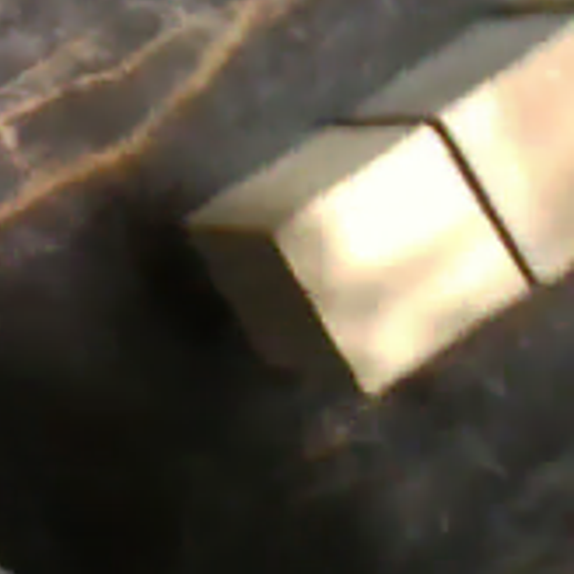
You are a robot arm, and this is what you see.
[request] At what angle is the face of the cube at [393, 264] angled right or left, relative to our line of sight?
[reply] 30° right
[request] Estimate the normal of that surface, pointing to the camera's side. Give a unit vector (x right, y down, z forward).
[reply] [0.46, 0.07, -0.89]
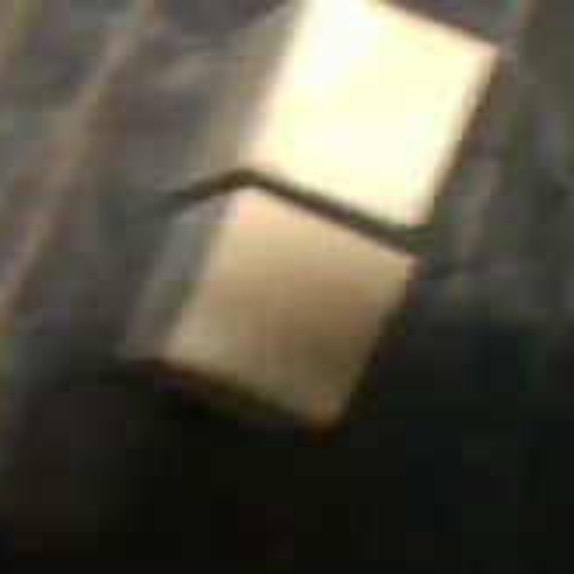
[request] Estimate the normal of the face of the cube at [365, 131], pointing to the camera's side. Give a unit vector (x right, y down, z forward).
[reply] [0.38, -0.06, -0.92]
